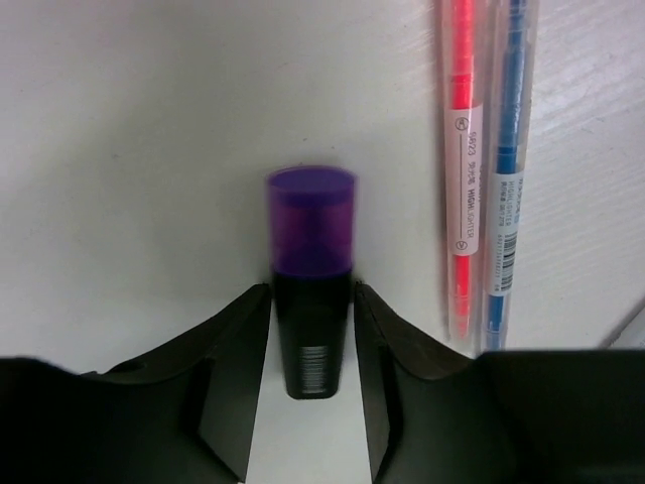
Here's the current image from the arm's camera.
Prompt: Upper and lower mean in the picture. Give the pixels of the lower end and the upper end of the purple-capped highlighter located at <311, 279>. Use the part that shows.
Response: <314, 398> and <308, 166>

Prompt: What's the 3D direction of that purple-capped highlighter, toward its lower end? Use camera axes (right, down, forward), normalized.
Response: x=0.00, y=0.86, z=0.52

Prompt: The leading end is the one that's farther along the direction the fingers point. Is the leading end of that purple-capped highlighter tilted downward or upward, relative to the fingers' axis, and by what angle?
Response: 71 deg upward

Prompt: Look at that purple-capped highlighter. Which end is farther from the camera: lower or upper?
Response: the lower end

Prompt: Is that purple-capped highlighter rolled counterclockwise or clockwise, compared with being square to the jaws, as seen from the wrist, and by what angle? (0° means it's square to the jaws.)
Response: 0 deg

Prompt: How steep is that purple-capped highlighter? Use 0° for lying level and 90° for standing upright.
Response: 3 deg

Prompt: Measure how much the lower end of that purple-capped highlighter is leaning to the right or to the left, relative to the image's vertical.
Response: 1 deg to the right

